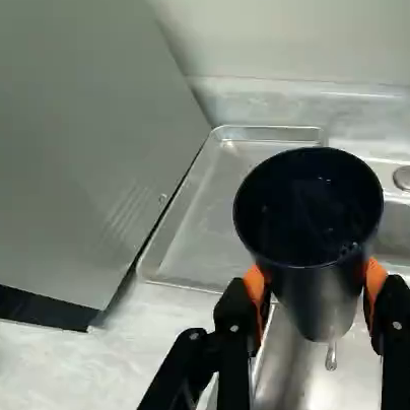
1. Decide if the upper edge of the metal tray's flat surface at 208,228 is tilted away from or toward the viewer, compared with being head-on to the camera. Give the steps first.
Normal (right, down, forward): x=-0.41, y=-0.57, z=-0.71
Result: away from the viewer
